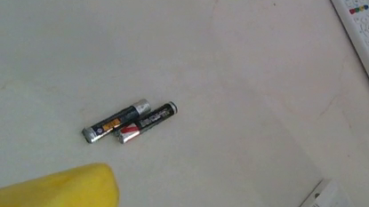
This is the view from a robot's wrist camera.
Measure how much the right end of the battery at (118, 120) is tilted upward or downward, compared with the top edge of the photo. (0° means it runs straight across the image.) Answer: up by 27 deg
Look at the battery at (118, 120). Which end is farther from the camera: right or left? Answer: right
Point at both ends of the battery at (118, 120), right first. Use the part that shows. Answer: (149, 104) and (84, 137)
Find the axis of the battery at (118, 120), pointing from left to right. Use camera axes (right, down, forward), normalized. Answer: (0.78, -0.43, 0.46)
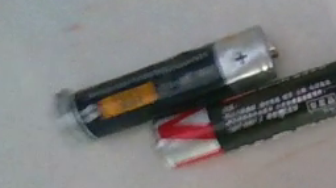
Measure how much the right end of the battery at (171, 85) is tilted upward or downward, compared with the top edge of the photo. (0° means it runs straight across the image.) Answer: up by 20 deg
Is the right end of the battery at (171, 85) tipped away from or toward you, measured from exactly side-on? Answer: toward
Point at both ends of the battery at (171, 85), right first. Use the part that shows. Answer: (275, 48) and (61, 126)
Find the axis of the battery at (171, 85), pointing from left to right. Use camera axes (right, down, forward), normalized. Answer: (0.91, -0.37, -0.20)
